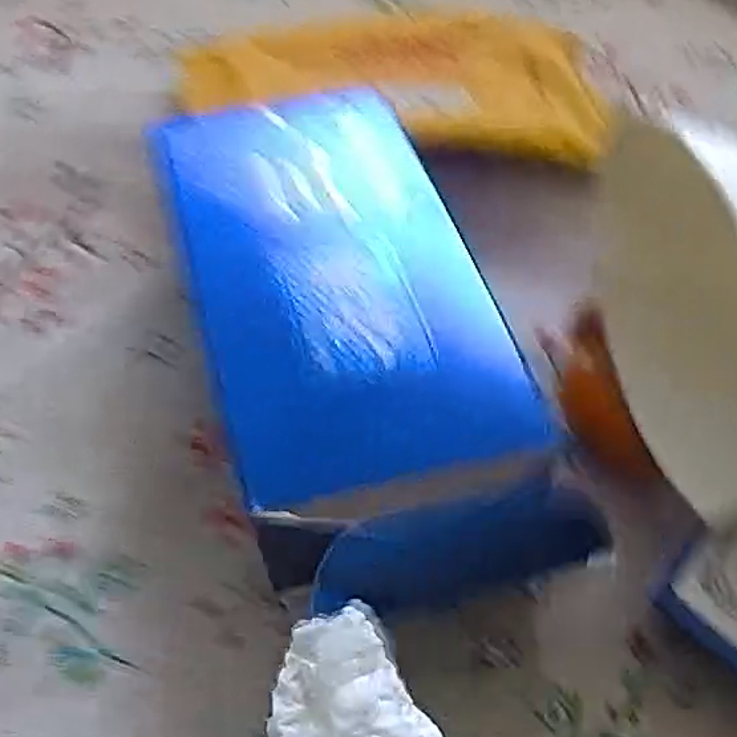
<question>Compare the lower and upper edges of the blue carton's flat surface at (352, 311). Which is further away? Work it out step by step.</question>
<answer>Normal (right, down, forward): x=0.12, y=-0.58, z=-0.81
Result: Upper</answer>
